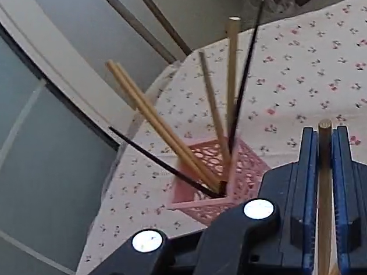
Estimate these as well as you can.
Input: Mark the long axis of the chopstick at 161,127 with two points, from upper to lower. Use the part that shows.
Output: 108,60 and 219,190
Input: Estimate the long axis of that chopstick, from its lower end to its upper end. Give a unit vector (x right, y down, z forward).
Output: x=-0.67, y=-0.74, z=0.02
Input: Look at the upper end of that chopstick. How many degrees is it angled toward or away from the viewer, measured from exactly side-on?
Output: 5 deg away
